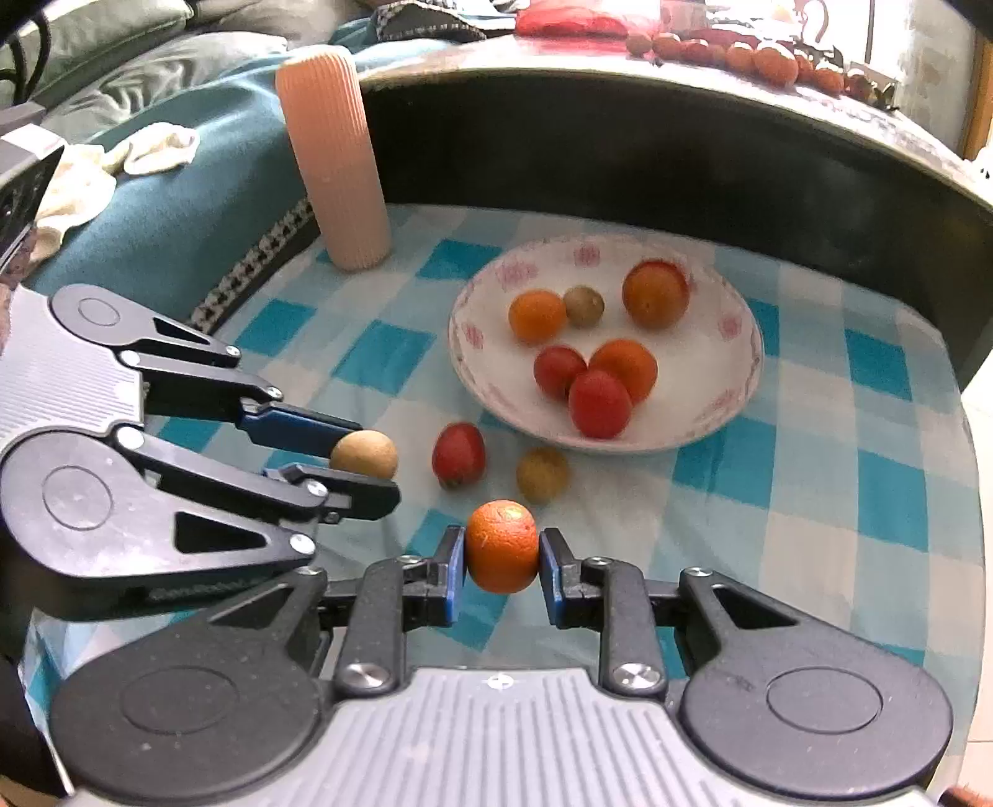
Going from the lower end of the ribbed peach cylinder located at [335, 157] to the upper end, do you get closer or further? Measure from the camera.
closer

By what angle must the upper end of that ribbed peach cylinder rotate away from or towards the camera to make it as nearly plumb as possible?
turn it away from the camera by 1°

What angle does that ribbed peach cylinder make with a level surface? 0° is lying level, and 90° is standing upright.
85°

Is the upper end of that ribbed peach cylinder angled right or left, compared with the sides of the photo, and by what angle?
left by 14°

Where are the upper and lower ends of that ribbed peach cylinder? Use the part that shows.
[310, 47] and [364, 270]

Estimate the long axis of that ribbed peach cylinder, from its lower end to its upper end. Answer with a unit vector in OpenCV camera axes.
x=-0.05, y=-0.62, z=-0.78

